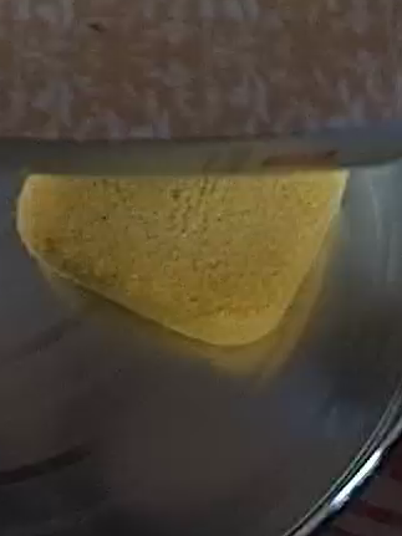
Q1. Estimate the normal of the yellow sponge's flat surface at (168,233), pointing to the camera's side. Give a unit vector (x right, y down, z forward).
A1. x=-0.14, y=-0.20, z=-0.97

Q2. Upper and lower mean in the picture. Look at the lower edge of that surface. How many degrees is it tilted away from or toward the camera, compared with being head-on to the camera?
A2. toward the camera by 15°

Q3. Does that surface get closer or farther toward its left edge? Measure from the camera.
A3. farther

